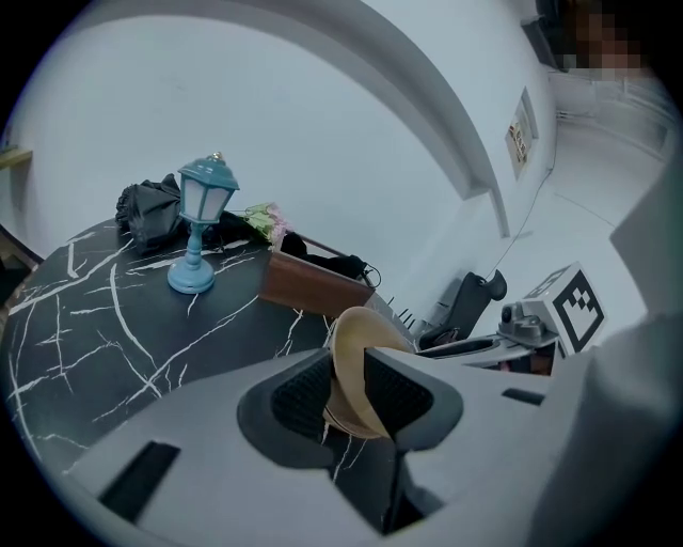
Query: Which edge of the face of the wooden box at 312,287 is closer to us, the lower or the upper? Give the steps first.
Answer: Normal (right, down, forward): x=0.22, y=0.54, z=-0.81
Result: upper
